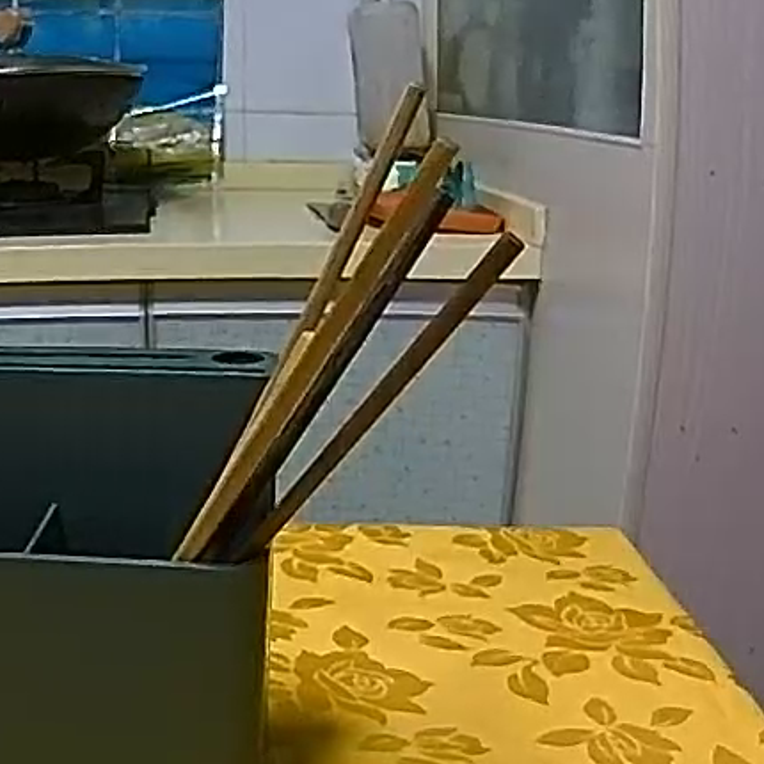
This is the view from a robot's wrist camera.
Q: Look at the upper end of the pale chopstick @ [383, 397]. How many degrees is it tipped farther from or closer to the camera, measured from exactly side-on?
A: 25 degrees closer to the camera.
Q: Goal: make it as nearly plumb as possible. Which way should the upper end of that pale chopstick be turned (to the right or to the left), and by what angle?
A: Turn it 34 degrees to the left.
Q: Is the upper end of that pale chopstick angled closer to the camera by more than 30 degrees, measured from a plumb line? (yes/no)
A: No.
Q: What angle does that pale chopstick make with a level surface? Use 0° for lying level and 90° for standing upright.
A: 54 degrees.
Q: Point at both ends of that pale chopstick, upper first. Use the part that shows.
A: [517, 237] and [246, 555]
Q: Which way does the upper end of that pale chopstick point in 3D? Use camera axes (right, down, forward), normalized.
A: (0.59, -0.70, -0.40)
